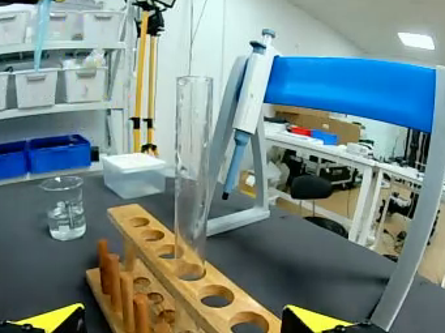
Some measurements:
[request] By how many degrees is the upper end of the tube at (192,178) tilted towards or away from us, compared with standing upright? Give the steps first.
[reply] Ends: upper (194,76); lower (189,280)
Axis, lower to upper (right, down, forward): (0.06, -0.96, -0.26)
Up: (0.08, -0.97, -0.22)
Result: 2° towards.
